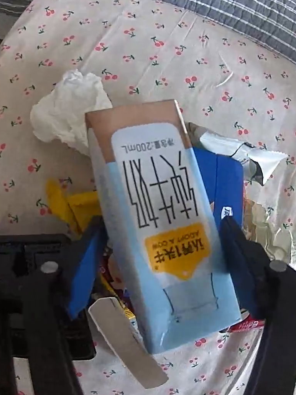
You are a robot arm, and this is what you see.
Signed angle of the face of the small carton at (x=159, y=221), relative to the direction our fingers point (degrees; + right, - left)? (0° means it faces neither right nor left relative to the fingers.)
12

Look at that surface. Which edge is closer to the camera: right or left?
left

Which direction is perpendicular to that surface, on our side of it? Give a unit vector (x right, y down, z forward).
[0.13, -0.17, -0.98]

